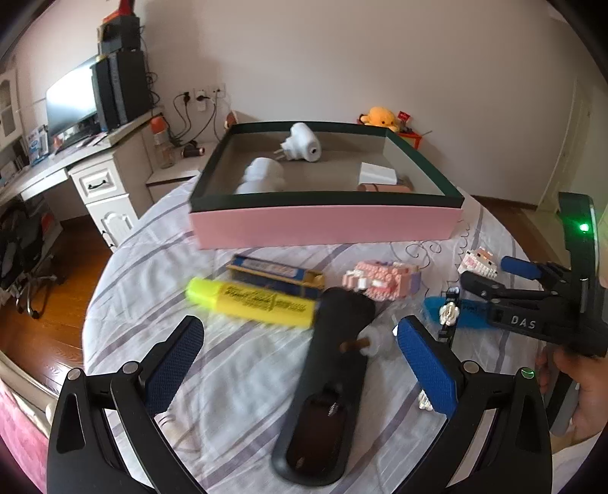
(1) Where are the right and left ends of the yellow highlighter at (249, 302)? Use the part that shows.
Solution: (313, 315) and (186, 287)
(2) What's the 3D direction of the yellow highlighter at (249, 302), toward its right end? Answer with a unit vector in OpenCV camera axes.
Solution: x=0.99, y=0.16, z=-0.07
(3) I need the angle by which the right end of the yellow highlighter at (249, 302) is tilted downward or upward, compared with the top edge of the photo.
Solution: 12° down
